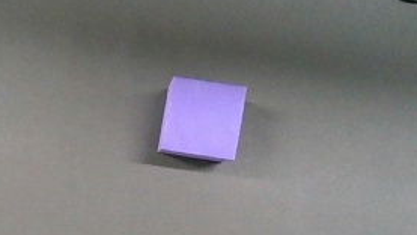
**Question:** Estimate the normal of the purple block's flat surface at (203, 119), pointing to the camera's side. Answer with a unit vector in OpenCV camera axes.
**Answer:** [0.06, -0.10, -0.99]

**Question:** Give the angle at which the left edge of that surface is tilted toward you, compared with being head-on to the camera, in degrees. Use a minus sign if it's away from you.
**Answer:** 3

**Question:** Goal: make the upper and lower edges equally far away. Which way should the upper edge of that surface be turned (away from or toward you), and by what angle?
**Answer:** turn it toward me by 6 degrees

